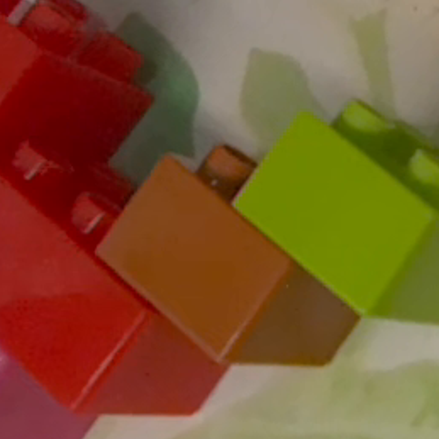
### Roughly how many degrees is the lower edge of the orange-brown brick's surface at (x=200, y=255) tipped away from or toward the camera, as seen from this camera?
toward by 7°

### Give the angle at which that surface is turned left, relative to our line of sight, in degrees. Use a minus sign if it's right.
34

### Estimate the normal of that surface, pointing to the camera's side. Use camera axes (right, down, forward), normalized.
x=-0.54, y=-0.13, z=-0.83

